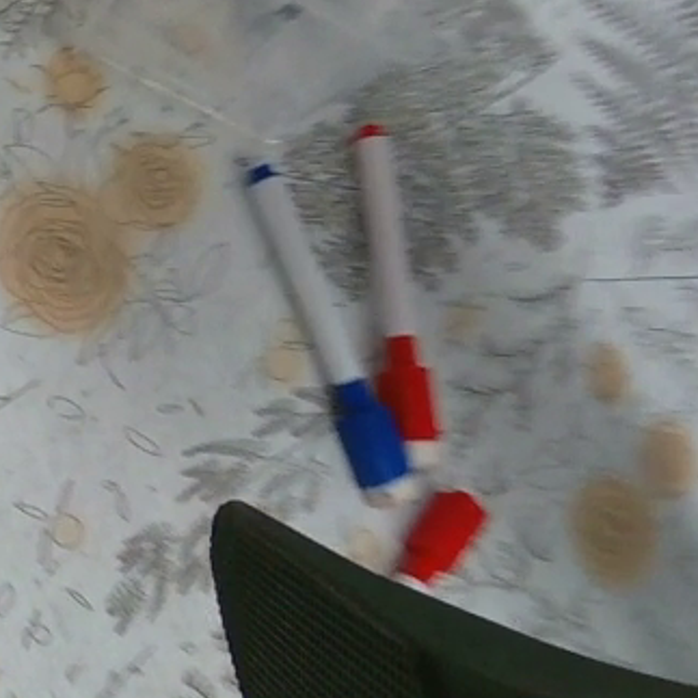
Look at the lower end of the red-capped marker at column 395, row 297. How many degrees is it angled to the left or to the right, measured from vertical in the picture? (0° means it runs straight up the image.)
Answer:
8° to the right
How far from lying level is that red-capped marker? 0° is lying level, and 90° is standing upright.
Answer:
2°
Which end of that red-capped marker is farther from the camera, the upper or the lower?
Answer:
the upper end
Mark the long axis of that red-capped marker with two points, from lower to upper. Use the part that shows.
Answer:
column 418, row 468 and column 370, row 124
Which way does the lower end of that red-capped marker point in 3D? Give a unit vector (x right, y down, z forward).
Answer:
(0.12, 0.97, -0.21)
